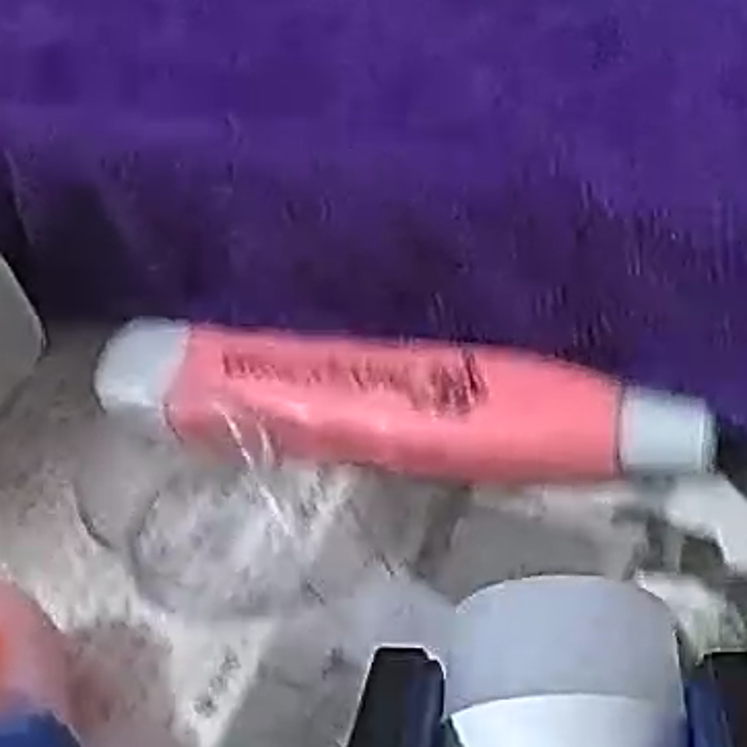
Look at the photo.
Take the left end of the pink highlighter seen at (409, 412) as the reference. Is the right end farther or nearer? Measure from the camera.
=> Nearer
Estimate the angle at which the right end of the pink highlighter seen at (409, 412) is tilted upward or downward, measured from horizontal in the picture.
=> Down by 7 deg
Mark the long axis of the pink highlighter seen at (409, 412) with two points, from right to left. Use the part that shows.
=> (723, 451) and (97, 371)
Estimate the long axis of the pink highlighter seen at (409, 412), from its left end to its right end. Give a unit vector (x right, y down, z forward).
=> (0.94, 0.11, -0.33)
